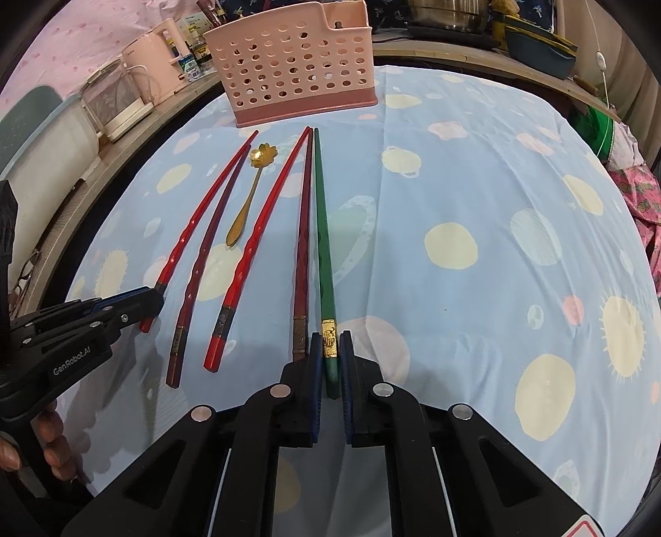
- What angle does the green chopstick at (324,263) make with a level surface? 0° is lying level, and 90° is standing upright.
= 1 deg
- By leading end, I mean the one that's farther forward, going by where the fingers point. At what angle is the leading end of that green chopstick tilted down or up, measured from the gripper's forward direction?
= up by 44 deg
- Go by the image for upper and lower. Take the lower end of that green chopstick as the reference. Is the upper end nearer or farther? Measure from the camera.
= farther
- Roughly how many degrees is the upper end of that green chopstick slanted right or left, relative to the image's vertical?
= left by 4 deg
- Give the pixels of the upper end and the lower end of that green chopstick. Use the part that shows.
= (316,128) and (334,399)
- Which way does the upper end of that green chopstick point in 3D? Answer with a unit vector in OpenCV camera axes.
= x=-0.07, y=-0.83, z=0.55
